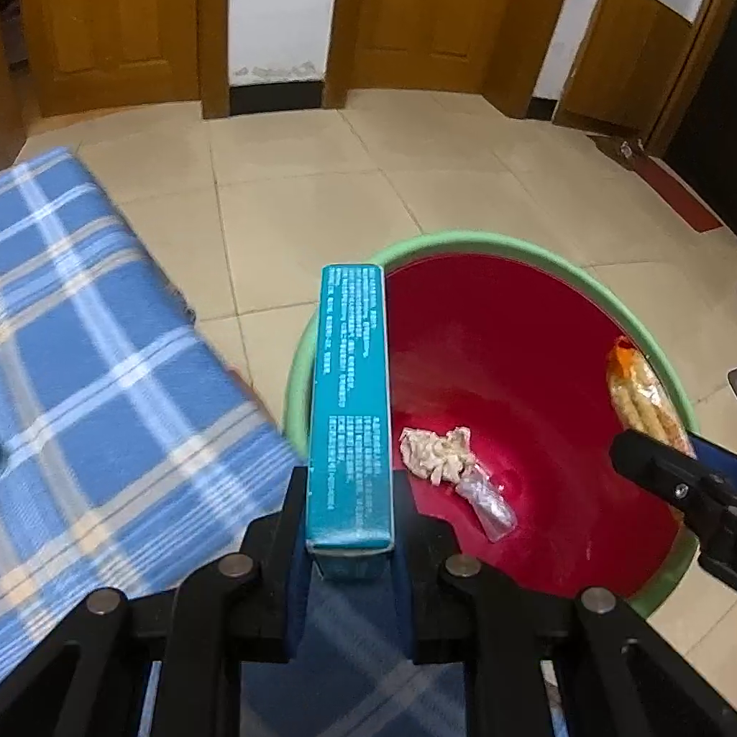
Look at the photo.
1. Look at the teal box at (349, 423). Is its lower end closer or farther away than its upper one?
Closer.
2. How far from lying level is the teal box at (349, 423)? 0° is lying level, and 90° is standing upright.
0 degrees.
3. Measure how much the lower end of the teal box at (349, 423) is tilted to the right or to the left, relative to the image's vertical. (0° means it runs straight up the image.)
0 degrees.
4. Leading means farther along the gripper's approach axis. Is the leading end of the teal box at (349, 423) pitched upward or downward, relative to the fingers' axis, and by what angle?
Up by 41 degrees.
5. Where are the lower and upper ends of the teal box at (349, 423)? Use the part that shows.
(348, 581) and (350, 263)
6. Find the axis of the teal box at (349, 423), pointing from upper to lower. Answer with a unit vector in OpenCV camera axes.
x=0.02, y=0.83, z=-0.56
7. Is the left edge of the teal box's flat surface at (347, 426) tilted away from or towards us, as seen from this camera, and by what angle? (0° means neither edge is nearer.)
0 degrees.
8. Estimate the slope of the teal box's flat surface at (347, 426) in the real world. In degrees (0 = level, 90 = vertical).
6 degrees.
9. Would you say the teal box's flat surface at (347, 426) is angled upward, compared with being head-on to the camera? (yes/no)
Yes.
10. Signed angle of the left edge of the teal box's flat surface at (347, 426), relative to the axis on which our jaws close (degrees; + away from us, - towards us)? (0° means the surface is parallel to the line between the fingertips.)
0
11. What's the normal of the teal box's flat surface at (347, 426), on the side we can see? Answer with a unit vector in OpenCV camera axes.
x=0.04, y=-0.56, z=-0.83
